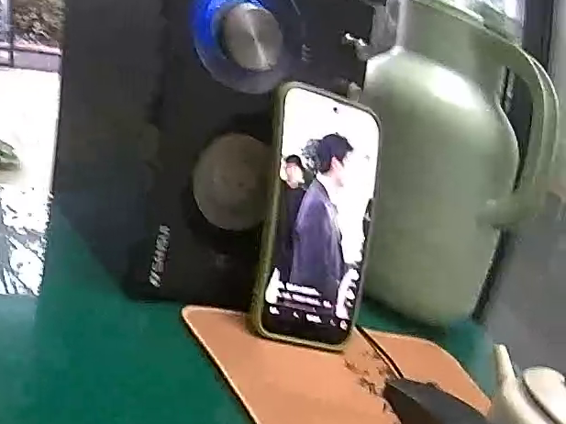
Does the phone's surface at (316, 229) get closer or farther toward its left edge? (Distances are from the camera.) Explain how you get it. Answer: Normal (right, down, forward): [0.46, 0.12, -0.88]
Result: Closer
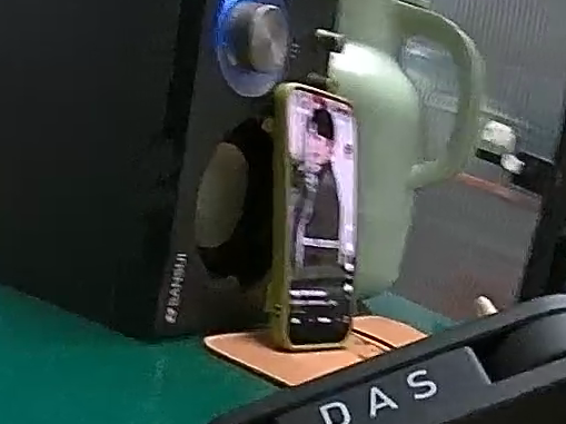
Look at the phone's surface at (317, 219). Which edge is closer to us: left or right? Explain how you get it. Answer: Normal (right, down, forward): [0.80, 0.02, -0.60]
Result: The left edge
